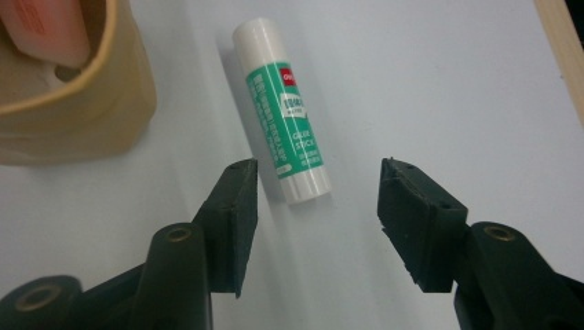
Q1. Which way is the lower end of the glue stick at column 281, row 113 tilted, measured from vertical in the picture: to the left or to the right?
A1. to the right

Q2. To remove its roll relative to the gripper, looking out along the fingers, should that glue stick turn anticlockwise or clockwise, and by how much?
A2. turn it 20° clockwise

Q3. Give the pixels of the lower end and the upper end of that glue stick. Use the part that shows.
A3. column 309, row 198 and column 250, row 20

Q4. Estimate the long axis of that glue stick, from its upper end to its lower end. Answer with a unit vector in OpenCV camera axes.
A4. [0.31, 0.95, -0.07]

